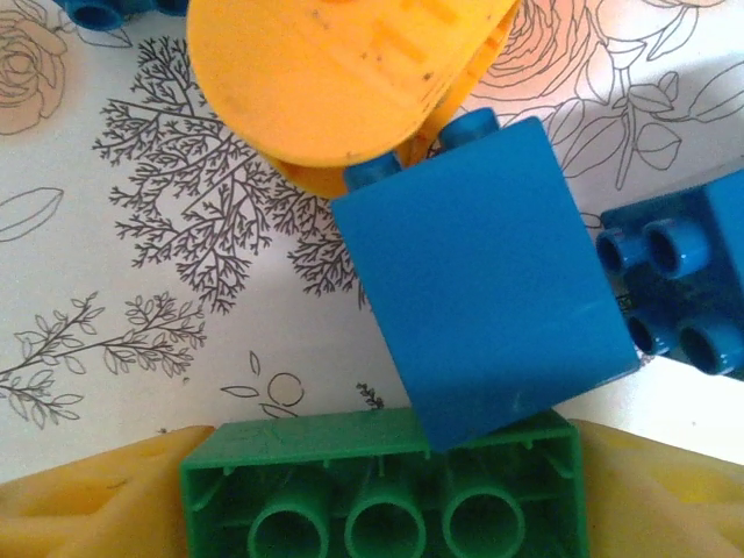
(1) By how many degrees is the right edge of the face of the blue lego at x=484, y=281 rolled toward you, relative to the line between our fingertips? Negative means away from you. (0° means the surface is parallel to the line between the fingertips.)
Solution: 3
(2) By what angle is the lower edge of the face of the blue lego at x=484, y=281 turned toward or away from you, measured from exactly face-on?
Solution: Away from me by 2°
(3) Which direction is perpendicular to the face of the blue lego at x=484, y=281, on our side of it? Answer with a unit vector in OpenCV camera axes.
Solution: x=-0.08, y=0.02, z=-1.00
